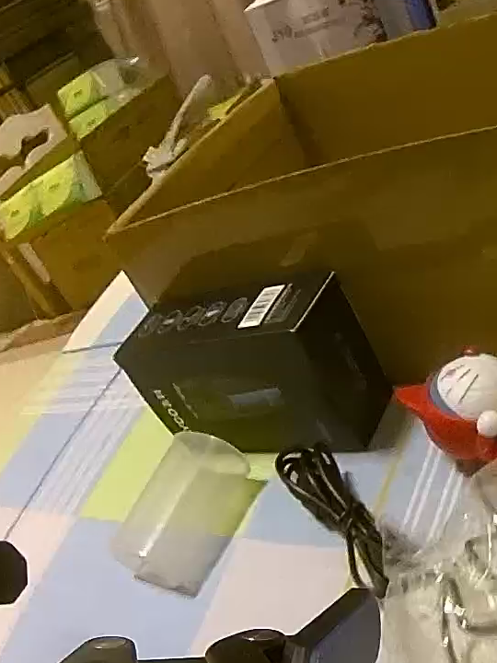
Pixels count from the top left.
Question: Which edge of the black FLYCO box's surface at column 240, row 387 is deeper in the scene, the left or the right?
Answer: The left edge

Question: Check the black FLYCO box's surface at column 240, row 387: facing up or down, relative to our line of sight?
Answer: Down

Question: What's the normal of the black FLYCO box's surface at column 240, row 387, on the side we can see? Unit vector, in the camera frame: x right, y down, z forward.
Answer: (-0.47, 0.62, -0.63)

